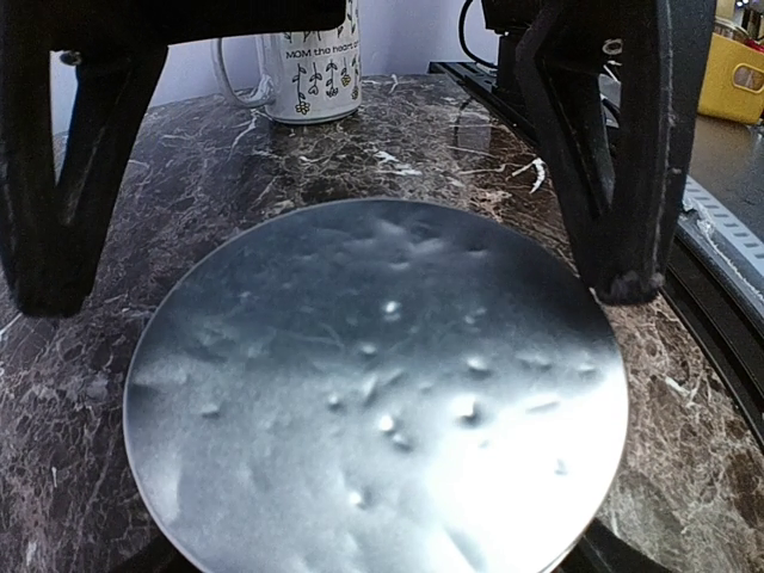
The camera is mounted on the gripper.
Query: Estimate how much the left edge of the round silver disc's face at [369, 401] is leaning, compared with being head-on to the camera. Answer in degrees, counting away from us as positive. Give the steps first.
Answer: Normal (right, down, forward): x=-0.03, y=-0.69, z=-0.73
Result: 3
